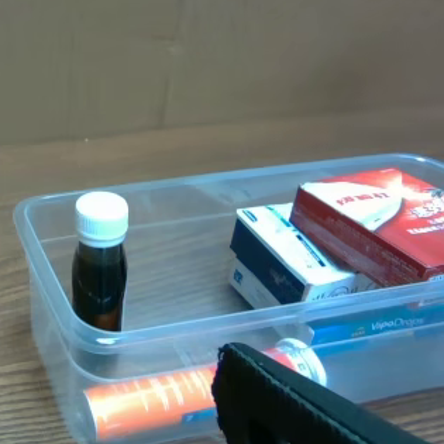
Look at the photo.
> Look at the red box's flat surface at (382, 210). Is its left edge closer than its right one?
yes
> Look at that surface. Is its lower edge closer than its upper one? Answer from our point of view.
yes
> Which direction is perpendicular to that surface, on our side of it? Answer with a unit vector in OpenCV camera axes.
[0.15, -0.80, -0.59]
